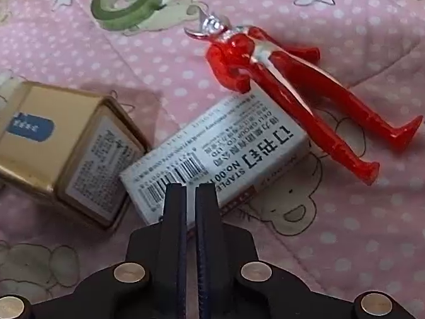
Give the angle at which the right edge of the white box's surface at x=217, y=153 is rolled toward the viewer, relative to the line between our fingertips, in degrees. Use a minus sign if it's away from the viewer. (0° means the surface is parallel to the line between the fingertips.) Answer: 16
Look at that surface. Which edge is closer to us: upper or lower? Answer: The lower edge.
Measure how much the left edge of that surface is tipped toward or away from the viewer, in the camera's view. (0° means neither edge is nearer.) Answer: 12 deg away from the viewer.
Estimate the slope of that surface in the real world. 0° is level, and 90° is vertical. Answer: 5 deg.
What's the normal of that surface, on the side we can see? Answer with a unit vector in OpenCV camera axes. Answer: (-0.21, -0.38, -0.90)
